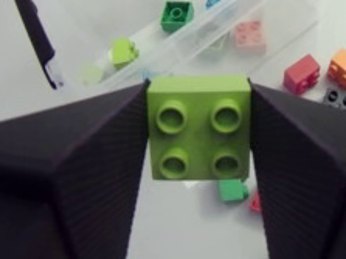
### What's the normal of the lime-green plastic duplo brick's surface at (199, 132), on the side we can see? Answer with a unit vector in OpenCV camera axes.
x=-0.08, y=0.42, z=-0.90

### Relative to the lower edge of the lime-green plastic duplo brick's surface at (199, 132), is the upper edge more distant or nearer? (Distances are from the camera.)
nearer

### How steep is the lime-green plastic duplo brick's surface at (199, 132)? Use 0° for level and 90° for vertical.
42 degrees

